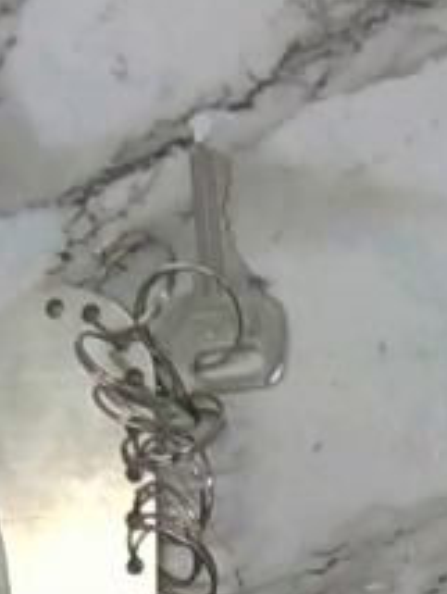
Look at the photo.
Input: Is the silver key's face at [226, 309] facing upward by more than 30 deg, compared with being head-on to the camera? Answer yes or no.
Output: no
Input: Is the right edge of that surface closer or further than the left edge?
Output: closer
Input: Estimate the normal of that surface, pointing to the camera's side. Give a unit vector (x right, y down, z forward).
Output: (-0.17, -0.29, -0.94)
